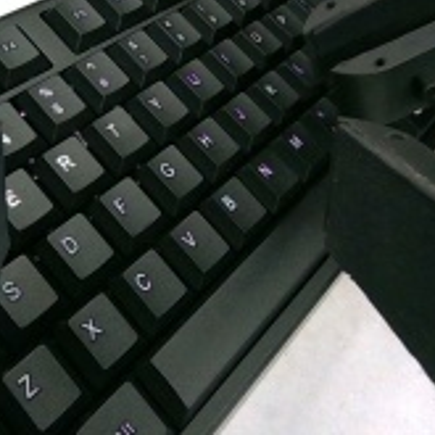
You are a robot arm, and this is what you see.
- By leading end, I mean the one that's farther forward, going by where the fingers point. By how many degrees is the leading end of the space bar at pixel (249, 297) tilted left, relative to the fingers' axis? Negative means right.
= -44
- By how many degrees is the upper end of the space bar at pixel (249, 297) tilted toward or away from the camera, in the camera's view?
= Away by 35 degrees
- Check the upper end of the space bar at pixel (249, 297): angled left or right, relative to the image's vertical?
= Right
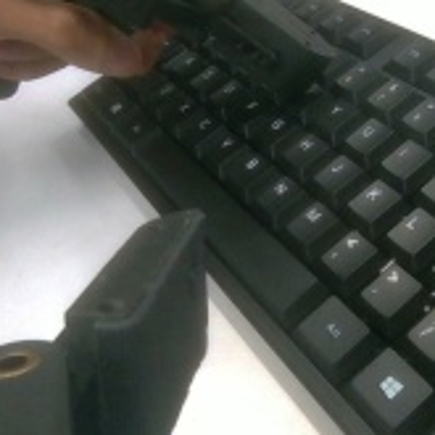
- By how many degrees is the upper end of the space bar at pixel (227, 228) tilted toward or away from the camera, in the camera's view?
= Away by 47 degrees
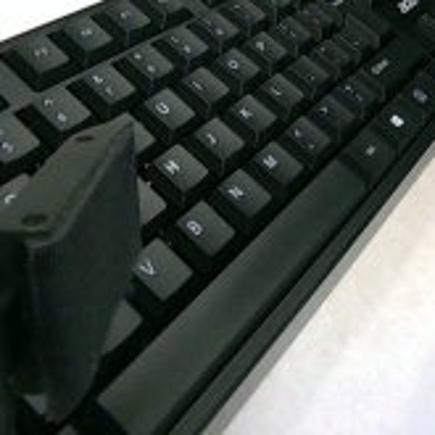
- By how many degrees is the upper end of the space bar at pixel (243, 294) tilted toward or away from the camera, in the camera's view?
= Away by 33 degrees
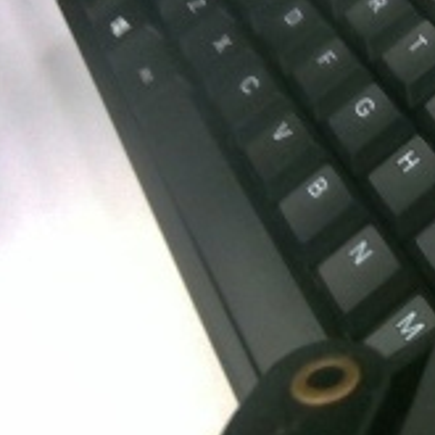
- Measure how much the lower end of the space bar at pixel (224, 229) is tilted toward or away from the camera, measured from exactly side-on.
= Toward by 38 degrees
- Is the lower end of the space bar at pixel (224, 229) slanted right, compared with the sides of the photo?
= Yes
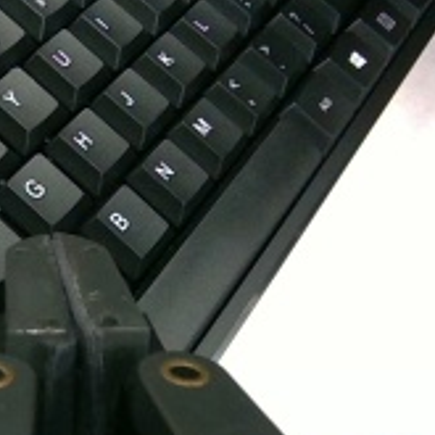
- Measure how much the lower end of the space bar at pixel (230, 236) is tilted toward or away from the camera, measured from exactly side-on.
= Toward by 40 degrees
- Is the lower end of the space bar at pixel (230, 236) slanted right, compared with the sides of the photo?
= No
